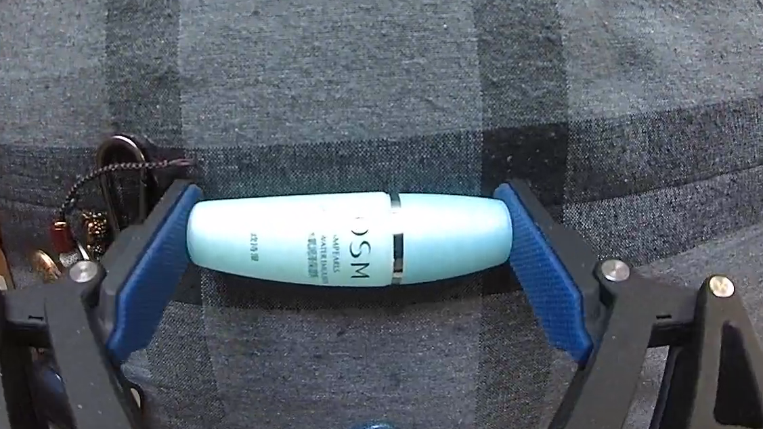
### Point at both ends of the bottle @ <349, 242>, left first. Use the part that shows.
<187, 232> and <511, 235>

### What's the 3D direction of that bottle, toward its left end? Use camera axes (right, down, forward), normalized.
x=-1.00, y=0.00, z=-0.07

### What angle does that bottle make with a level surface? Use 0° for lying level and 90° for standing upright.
1 deg

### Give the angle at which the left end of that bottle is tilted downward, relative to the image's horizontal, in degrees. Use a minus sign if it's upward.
-1

